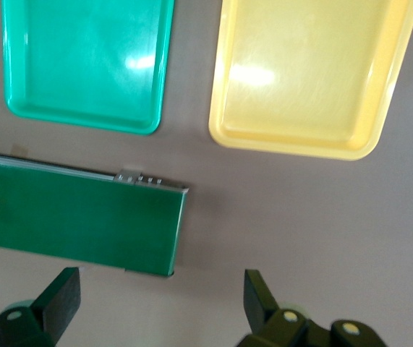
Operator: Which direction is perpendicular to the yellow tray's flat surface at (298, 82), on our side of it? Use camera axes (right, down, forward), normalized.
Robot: (0.02, 0.27, -0.96)
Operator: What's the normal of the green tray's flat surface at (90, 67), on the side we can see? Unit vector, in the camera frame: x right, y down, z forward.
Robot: (0.02, 0.26, -0.97)
